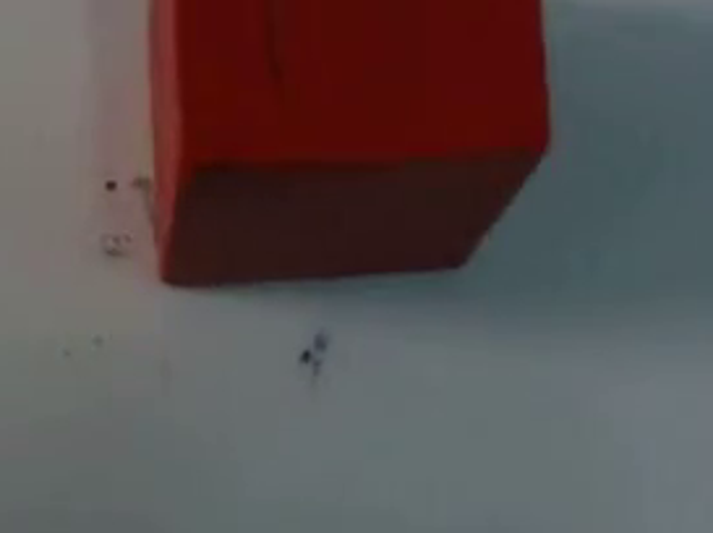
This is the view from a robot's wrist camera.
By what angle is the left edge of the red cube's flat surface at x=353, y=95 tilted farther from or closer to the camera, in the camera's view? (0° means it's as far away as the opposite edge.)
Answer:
9 degrees closer to the camera
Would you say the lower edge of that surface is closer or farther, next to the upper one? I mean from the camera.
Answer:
Closer
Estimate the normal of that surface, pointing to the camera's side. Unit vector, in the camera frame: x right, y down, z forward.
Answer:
[0.15, -0.34, -0.93]
